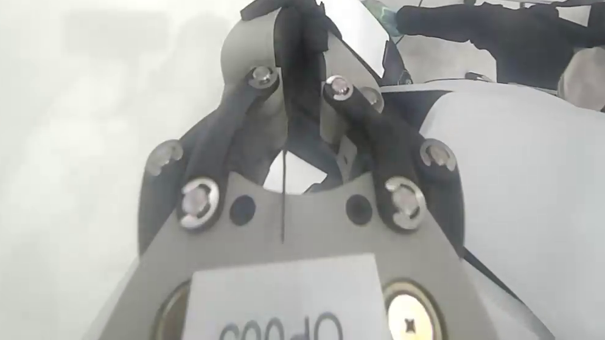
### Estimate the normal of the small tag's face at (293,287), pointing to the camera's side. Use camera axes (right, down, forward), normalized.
x=-0.01, y=-0.52, z=-0.85

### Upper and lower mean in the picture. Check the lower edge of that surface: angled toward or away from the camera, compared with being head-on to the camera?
Toward the camera.

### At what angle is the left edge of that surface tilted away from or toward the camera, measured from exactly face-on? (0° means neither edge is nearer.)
Away from the camera by 2 degrees.

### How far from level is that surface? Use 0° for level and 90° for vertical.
68 degrees.

